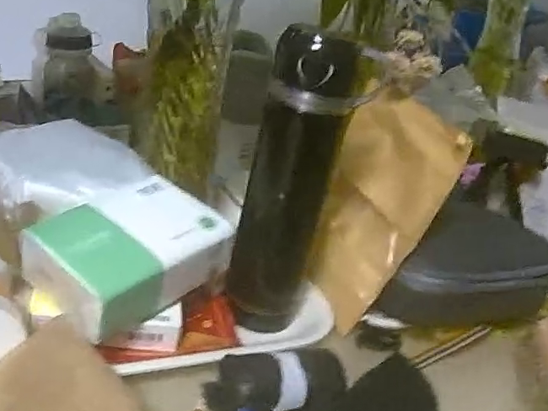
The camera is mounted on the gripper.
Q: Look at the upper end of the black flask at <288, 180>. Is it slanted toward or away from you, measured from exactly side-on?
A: toward
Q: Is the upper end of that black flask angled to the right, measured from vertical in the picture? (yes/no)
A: yes
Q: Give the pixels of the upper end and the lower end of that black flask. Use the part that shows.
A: <315, 29> and <252, 330>
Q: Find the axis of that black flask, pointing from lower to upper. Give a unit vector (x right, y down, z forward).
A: x=0.20, y=-0.89, z=-0.42
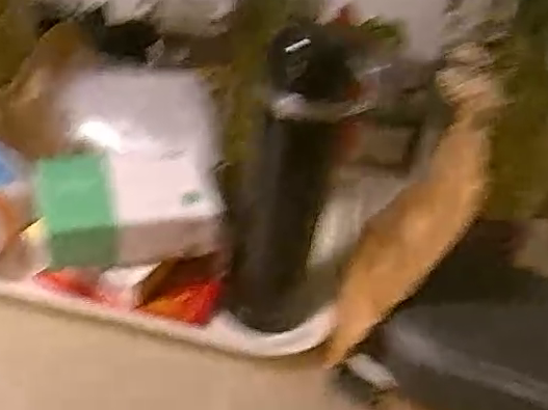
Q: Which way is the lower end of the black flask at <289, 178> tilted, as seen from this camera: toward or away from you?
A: away
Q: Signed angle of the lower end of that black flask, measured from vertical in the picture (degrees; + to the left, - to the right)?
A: 12
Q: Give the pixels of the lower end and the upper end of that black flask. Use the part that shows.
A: <253, 329> and <319, 26>
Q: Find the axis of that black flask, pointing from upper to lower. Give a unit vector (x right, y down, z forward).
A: x=-0.19, y=0.81, z=0.55
